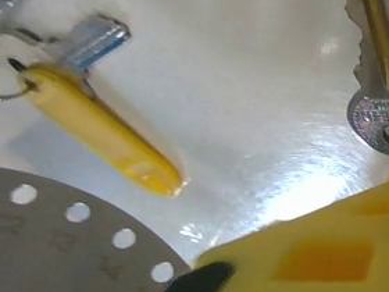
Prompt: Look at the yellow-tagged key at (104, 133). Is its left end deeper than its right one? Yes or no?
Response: No.

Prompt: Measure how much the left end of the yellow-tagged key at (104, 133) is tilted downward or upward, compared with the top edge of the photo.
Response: Upward by 39 degrees.

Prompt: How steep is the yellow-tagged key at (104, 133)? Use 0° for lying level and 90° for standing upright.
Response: 3 degrees.

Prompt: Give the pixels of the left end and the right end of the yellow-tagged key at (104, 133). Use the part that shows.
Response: (25, 68) and (177, 192)

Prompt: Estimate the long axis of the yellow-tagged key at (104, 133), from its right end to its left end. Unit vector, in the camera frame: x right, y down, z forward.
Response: [-0.71, -0.66, -0.26]

